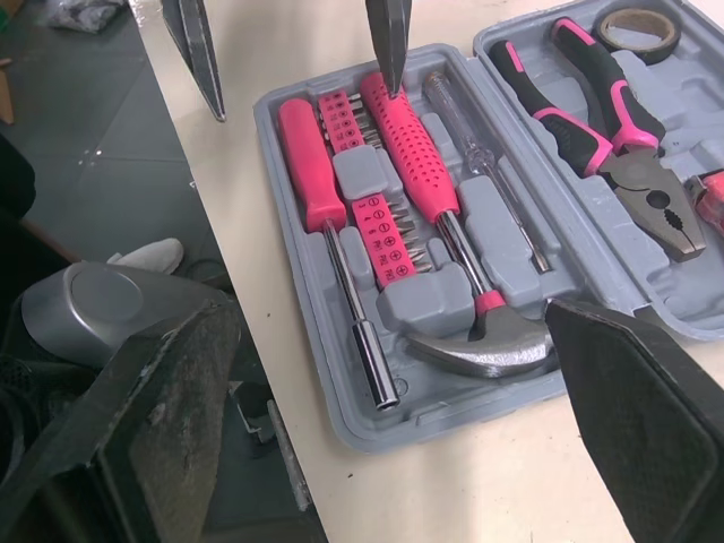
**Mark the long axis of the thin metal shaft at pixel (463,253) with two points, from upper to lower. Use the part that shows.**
(440,213) and (486,292)

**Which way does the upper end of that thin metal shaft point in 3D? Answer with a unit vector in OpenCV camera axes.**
[-0.33, -0.79, 0.52]

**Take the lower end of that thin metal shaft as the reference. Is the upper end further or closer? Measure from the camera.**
further

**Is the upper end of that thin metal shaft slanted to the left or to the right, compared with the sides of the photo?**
left

